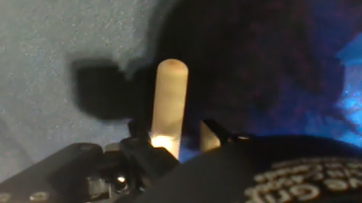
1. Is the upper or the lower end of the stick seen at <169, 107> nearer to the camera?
upper
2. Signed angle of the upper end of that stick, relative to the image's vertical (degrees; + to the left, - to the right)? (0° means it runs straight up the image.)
-5
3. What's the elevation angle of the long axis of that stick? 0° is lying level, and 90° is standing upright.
3°
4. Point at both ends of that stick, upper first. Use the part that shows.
<174, 60> and <165, 156>
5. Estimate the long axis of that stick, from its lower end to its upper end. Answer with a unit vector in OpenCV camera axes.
(0.10, -0.87, -0.49)
